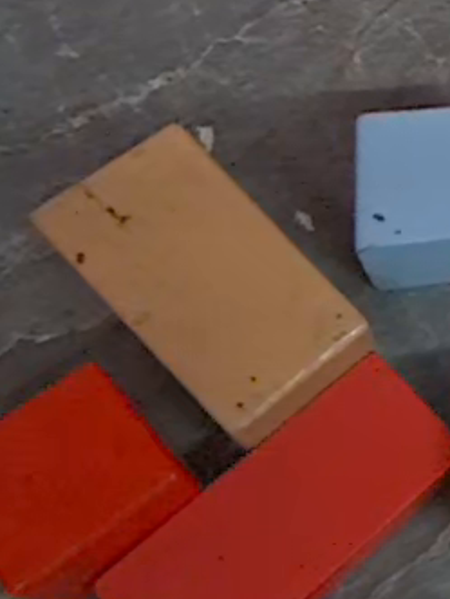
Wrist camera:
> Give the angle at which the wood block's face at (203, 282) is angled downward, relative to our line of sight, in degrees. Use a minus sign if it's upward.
-19
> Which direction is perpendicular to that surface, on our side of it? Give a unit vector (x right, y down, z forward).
x=-0.19, y=-0.31, z=-0.93
